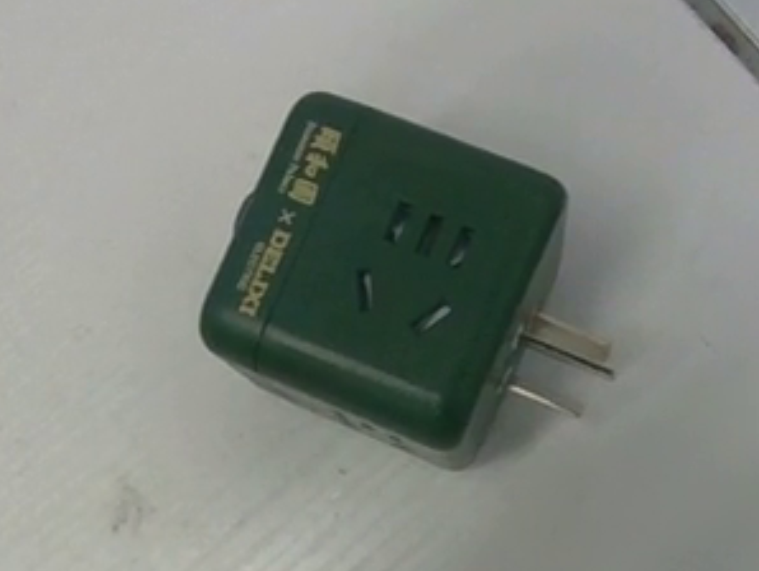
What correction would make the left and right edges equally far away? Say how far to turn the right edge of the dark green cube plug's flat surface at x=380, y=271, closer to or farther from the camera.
Turn it 6° farther from the camera

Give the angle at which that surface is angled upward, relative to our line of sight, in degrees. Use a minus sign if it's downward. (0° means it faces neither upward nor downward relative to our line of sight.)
16

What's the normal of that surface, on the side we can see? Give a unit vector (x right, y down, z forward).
x=-0.10, y=-0.25, z=-0.96

